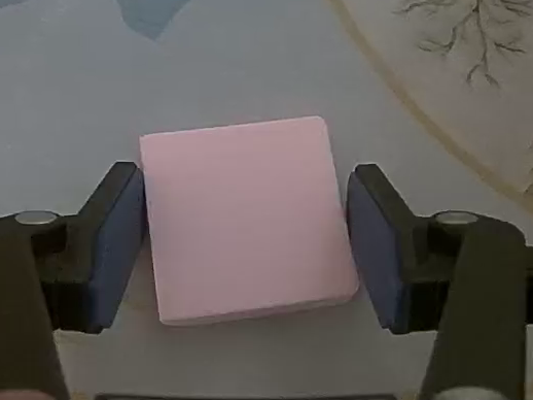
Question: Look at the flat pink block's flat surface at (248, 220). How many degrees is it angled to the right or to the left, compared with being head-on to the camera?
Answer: 1 degree right

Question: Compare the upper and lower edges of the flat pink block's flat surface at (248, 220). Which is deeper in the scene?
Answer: upper

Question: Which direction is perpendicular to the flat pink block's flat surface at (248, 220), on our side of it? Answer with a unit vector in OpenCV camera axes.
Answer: [0.03, -0.23, -0.97]

